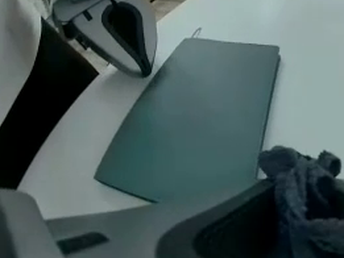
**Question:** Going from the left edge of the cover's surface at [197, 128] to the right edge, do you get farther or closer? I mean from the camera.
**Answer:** closer

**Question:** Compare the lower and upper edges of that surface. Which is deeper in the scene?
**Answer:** the upper edge

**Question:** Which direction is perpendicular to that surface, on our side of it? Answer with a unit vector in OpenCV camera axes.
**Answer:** (-0.35, -0.53, -0.77)

